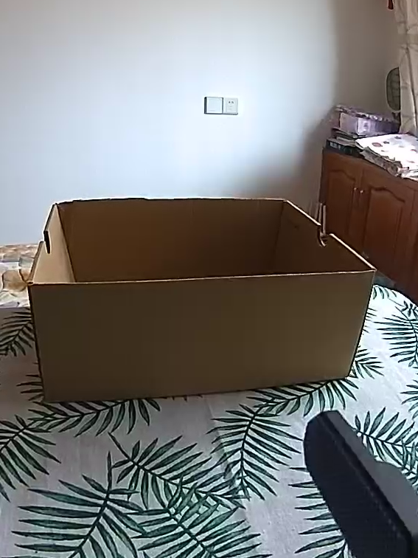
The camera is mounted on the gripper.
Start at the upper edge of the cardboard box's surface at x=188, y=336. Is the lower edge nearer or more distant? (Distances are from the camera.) more distant
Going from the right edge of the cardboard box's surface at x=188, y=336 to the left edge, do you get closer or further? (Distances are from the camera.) closer
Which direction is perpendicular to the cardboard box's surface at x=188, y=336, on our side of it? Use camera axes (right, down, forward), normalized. (0.22, 0.47, -0.86)
